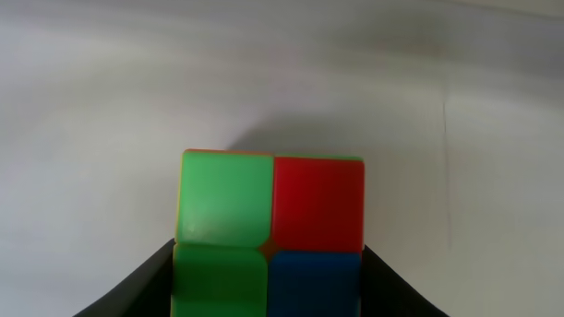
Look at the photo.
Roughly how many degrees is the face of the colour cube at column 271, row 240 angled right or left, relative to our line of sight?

2 degrees right

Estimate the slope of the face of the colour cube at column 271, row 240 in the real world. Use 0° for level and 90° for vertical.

11 degrees

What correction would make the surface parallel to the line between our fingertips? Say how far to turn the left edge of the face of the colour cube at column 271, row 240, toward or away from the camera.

turn it 1 degree away from the camera

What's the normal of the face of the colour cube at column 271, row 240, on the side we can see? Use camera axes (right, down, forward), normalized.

(0.06, -0.07, -1.00)

